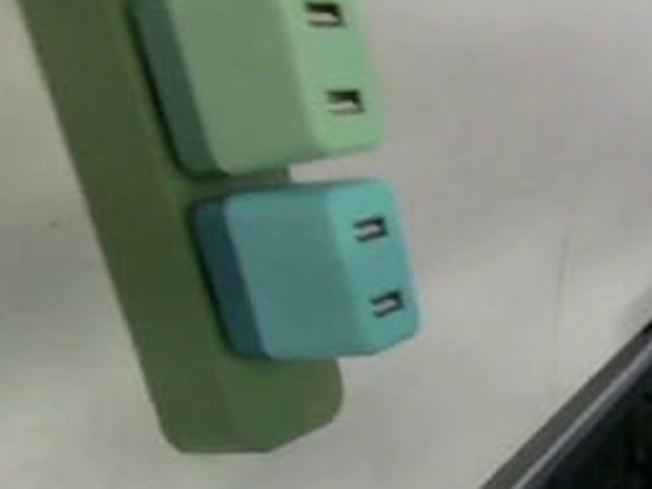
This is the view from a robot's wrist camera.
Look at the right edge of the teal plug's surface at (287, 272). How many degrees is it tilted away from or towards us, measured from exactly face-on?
40° towards
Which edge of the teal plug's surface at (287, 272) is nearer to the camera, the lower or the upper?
upper
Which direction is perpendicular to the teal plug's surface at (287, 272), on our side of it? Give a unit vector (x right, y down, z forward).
[-0.60, 0.21, -0.77]
